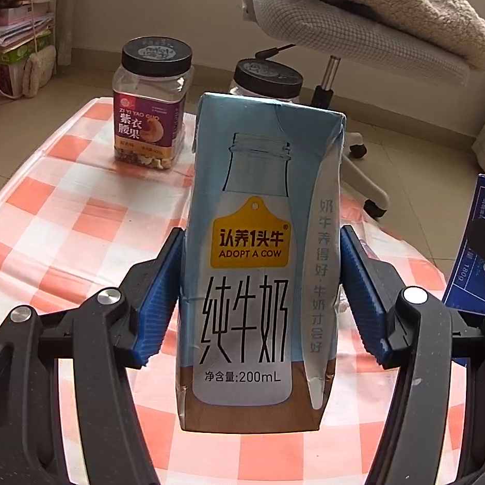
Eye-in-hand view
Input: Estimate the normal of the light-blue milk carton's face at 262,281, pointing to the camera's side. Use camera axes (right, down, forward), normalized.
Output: x=0.17, y=0.04, z=-0.98
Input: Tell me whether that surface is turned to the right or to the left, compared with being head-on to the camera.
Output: right
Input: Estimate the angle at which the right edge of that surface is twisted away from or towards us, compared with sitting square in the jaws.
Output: 13° away
